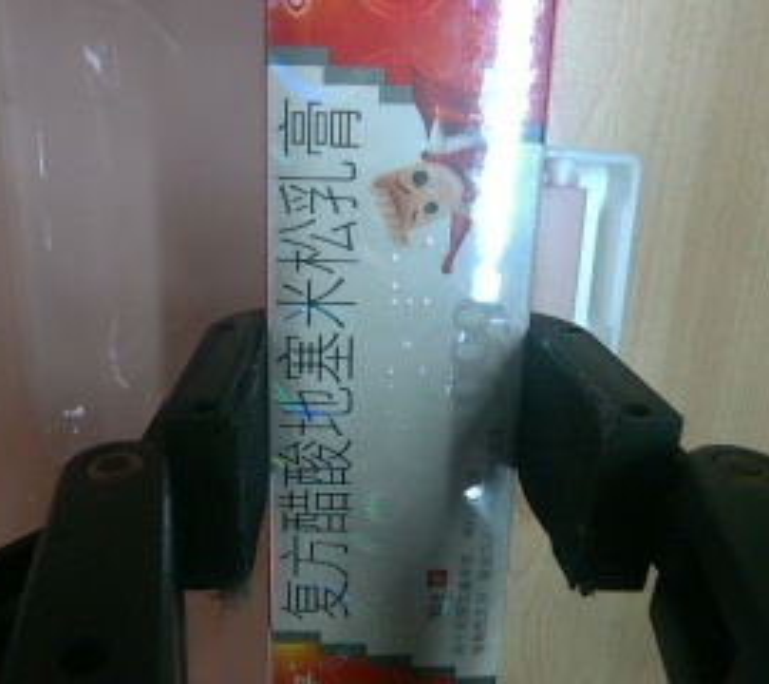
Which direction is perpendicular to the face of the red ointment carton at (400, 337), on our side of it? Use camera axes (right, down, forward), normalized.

(0.09, 0.17, -0.98)

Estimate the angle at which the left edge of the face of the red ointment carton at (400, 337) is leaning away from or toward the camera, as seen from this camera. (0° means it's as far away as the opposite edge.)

7° toward

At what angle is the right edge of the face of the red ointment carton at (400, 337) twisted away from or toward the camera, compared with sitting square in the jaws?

1° away

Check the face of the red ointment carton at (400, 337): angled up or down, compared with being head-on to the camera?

Down

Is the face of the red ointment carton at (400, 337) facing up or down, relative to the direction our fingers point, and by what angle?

8° up

